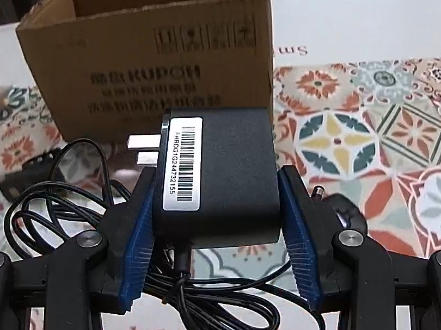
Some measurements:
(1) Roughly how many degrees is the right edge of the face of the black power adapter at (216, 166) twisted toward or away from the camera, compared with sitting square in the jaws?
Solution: 3° toward the camera
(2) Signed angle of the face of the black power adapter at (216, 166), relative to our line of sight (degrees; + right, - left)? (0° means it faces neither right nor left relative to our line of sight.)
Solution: -4
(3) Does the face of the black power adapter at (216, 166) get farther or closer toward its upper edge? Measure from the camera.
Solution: farther
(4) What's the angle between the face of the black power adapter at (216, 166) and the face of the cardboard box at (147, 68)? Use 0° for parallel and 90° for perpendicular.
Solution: 80°
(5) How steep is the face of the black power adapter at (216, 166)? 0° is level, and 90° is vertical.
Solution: 11°
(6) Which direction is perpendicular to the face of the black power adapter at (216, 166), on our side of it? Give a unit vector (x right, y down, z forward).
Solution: x=-0.04, y=-0.49, z=-0.87
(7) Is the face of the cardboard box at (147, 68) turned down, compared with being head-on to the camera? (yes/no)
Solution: yes
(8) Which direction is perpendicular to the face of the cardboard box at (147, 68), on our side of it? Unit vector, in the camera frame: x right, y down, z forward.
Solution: x=0.00, y=0.77, z=-0.63
